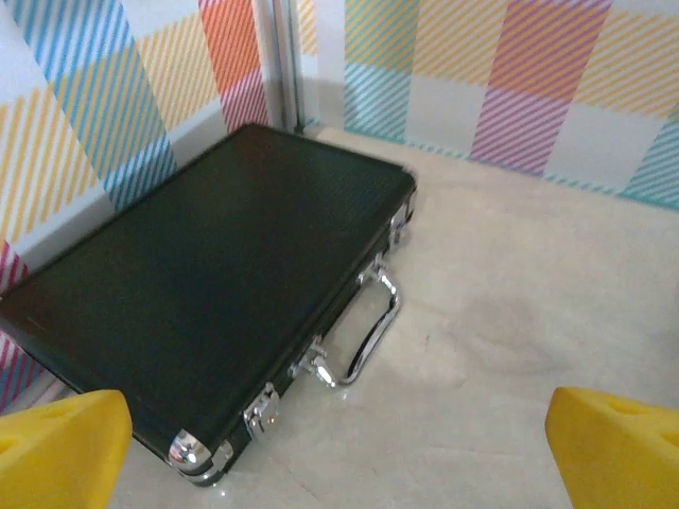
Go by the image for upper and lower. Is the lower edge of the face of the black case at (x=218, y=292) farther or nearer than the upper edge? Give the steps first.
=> Normal (right, down, forward): x=-0.01, y=-0.68, z=-0.73
Result: Nearer.
